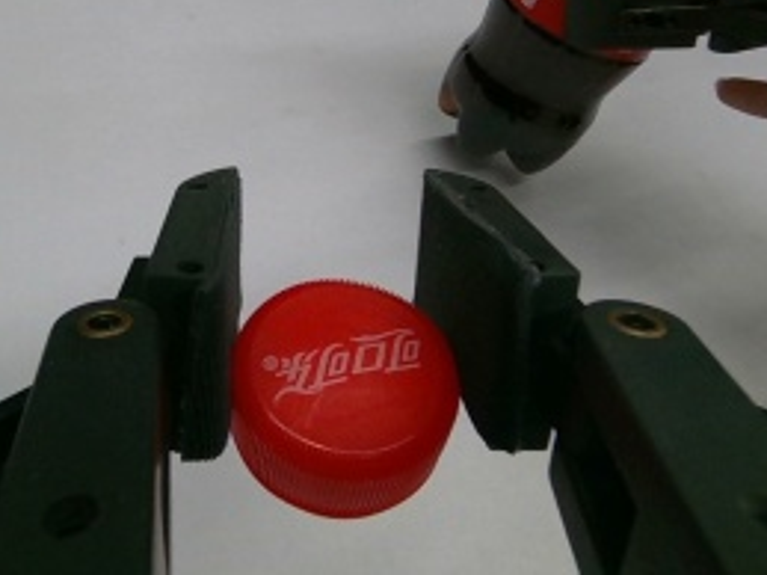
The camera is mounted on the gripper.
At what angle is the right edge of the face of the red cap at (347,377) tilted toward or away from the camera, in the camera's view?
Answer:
6° away
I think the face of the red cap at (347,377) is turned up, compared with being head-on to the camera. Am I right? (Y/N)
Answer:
Y
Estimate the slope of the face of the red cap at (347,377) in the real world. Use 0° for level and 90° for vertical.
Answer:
15°
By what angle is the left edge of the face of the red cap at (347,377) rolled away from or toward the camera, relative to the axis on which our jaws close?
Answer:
1° toward
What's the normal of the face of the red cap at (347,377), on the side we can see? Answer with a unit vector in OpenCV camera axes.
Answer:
[0.13, -0.57, -0.81]
